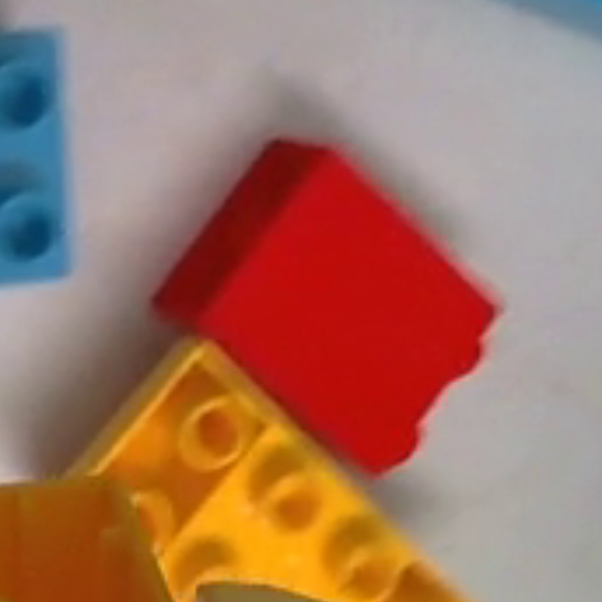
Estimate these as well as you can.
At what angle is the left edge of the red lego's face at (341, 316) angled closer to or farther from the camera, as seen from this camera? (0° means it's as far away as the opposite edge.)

33 degrees closer

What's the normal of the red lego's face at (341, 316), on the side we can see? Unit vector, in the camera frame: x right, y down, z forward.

(0.51, 0.18, -0.84)

